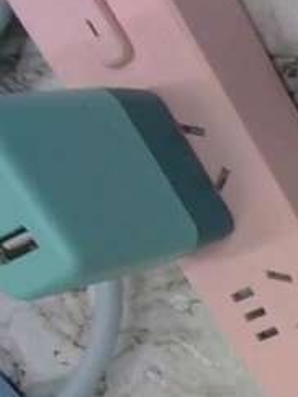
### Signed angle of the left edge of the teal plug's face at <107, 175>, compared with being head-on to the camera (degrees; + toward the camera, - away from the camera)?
36

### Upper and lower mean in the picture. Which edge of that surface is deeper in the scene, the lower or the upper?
Upper

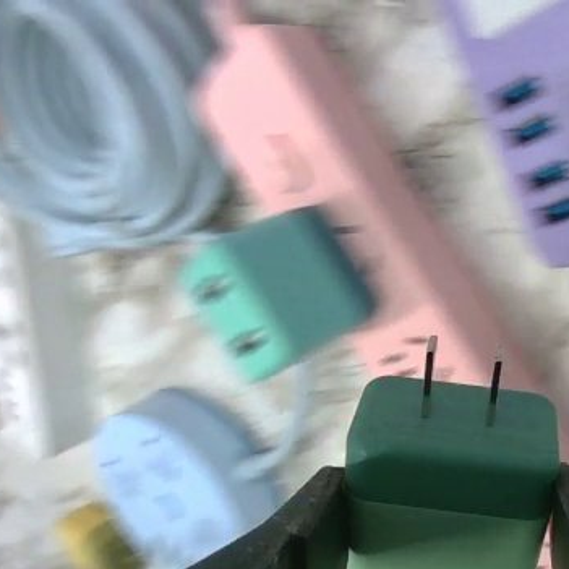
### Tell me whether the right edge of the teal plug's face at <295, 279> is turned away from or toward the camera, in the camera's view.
Away

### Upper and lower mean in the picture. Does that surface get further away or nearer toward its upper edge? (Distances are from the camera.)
Further away

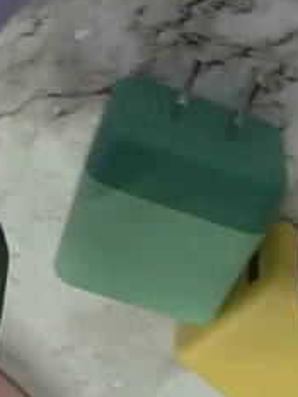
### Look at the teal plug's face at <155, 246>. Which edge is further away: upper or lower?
Lower

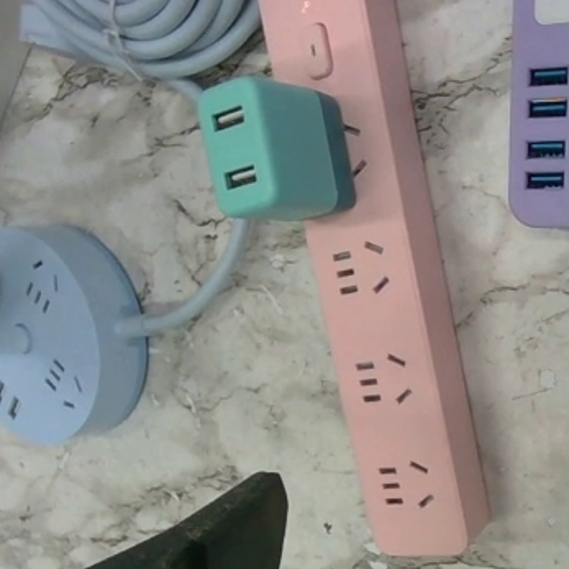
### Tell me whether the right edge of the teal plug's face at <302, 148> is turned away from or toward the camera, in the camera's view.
Away

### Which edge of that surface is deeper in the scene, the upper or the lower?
Upper

